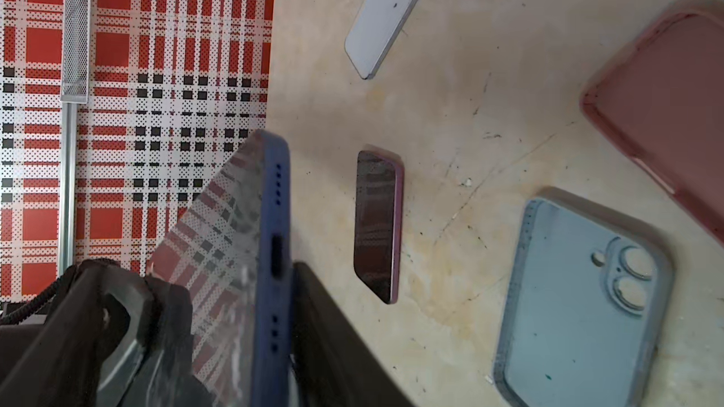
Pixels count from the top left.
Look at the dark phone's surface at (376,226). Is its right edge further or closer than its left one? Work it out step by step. Normal (right, down, forward): x=-0.84, y=0.07, z=-0.54
Result: Closer
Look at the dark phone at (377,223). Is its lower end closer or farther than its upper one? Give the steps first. Ends: lower (375,300); upper (380,152)
Axis, upper to lower (right, down, forward): x=-0.09, y=0.96, z=0.27
Result: Farther
